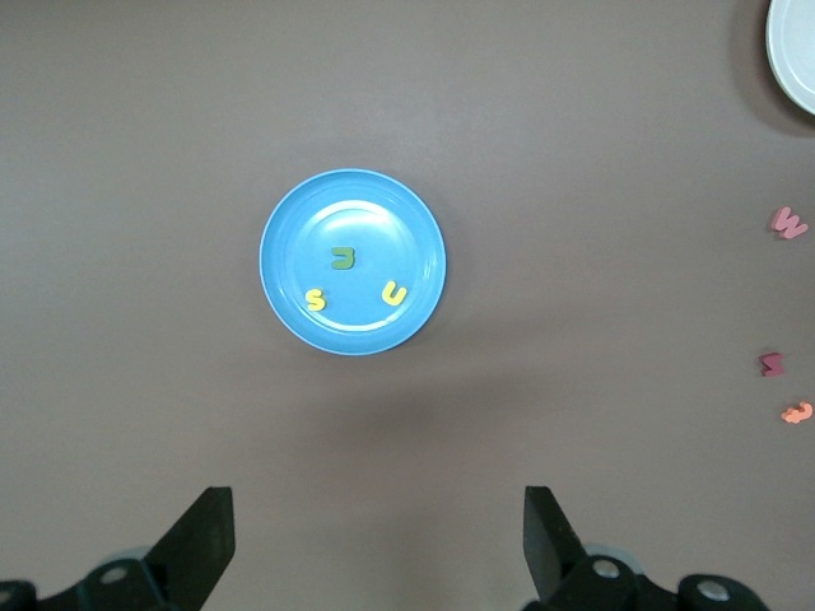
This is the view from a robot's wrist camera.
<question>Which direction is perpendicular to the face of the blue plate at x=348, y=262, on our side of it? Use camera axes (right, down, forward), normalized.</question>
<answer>(-0.01, 0.15, -0.99)</answer>
